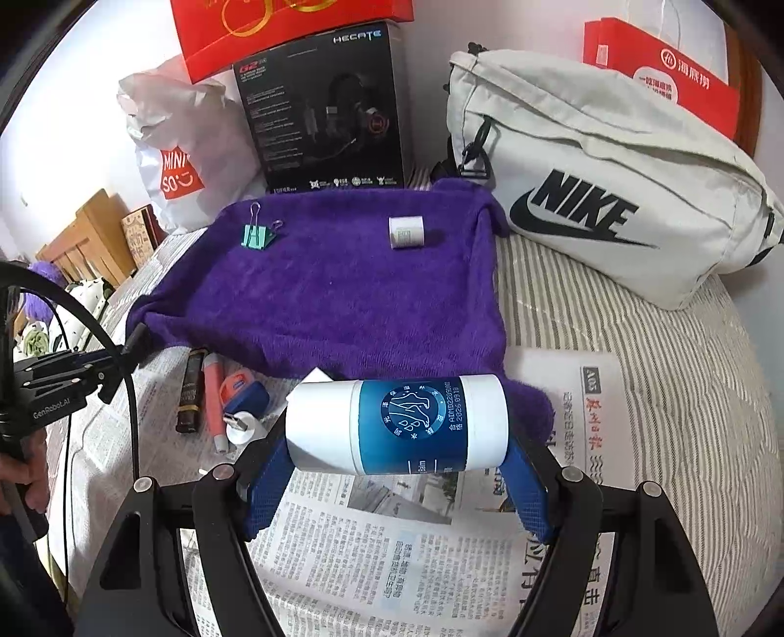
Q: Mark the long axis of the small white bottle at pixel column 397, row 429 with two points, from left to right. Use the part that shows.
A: column 285, row 428 and column 508, row 420
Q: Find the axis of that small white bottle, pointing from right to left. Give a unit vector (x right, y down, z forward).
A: (-1.00, 0.06, 0.07)
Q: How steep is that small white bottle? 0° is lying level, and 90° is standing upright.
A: 2 degrees
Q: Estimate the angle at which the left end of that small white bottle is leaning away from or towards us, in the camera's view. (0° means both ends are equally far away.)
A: Away by 5 degrees
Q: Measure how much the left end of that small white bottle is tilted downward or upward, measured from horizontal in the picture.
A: Down by 2 degrees
